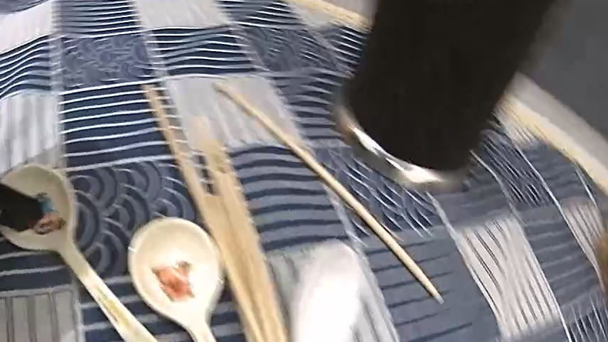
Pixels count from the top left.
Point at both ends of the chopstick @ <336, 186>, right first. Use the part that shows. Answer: <442, 302> and <216, 82>
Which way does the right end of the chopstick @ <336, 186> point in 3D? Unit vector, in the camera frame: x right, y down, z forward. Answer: [0.69, 0.63, -0.36]
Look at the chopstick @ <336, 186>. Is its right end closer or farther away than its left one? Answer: Closer.
